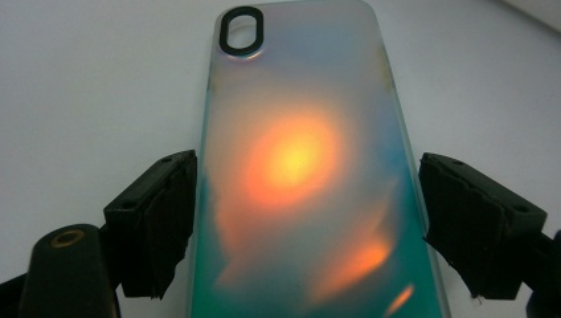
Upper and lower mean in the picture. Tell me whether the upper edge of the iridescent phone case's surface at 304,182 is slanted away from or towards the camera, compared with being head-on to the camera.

Away.

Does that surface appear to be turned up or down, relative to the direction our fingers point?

Up.

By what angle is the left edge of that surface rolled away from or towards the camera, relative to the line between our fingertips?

4 degrees away.

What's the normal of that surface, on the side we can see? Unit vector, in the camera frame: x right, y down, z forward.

(-0.06, -0.38, -0.92)

